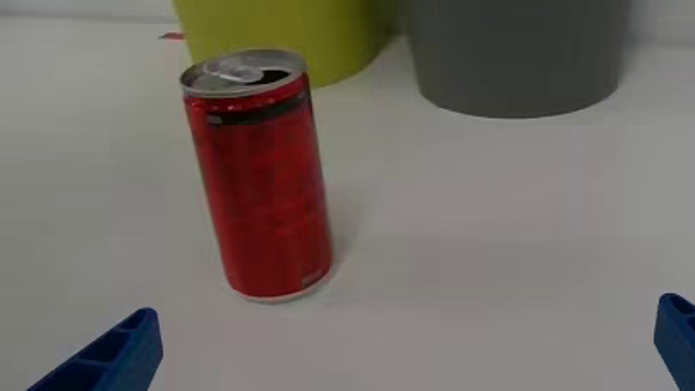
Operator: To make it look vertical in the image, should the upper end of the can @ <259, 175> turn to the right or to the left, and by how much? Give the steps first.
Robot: Ends: upper <233, 52>; lower <285, 298>
Result: Turn it 12 degrees to the right
